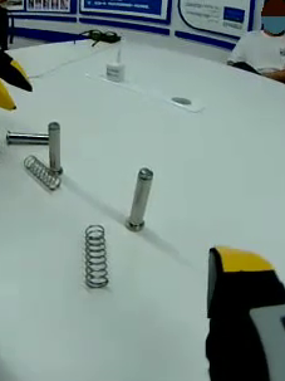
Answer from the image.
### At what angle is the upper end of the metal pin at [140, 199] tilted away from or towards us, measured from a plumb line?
0°

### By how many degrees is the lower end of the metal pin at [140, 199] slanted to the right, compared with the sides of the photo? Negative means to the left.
-12

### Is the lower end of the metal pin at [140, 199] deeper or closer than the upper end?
Deeper

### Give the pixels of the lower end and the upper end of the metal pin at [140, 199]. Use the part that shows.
[133, 230] and [147, 167]

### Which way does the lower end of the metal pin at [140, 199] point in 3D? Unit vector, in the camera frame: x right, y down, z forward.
x=-0.15, y=0.76, z=0.63

